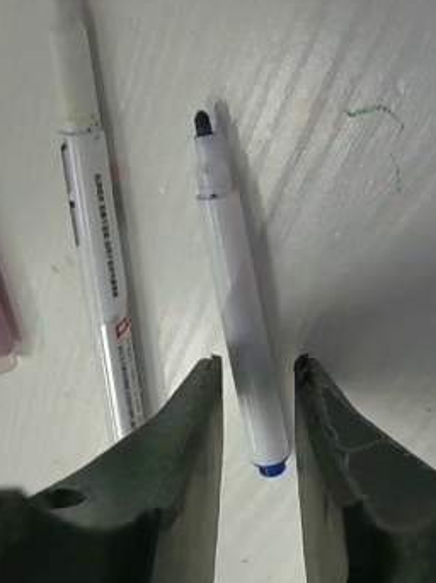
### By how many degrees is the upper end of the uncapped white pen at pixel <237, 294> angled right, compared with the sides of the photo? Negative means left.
-11

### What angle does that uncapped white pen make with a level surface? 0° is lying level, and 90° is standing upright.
2 deg

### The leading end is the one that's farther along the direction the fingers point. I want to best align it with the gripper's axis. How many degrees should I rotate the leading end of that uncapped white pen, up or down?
Turn it 62 deg down

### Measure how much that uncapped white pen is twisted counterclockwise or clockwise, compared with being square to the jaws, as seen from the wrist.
11 deg counterclockwise

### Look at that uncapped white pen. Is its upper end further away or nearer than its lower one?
Nearer

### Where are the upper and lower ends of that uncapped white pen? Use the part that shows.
<202, 111> and <273, 476>

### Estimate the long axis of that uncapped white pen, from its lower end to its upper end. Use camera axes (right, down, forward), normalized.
(-0.19, -0.91, -0.37)

